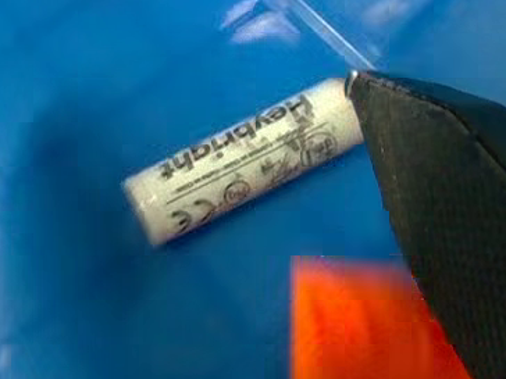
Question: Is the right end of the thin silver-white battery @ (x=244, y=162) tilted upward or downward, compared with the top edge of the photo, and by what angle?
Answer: 27 degrees upward.

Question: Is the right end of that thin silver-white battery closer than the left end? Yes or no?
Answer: No.

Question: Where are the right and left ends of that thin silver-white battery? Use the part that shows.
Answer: (x=359, y=104) and (x=137, y=216)

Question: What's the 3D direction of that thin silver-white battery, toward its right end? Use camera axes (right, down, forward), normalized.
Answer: x=0.83, y=-0.46, z=0.31

